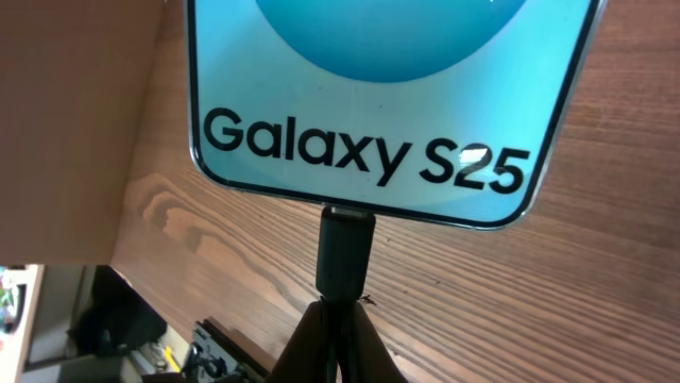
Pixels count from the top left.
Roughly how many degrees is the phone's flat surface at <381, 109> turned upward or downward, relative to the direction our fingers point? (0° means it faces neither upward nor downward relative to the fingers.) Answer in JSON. {"direction": "up", "degrees": 7}
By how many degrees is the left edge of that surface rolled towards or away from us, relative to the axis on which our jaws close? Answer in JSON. {"direction": "away", "degrees": 8}
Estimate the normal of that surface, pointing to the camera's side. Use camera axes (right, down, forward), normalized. (-0.15, 0.29, -0.94)
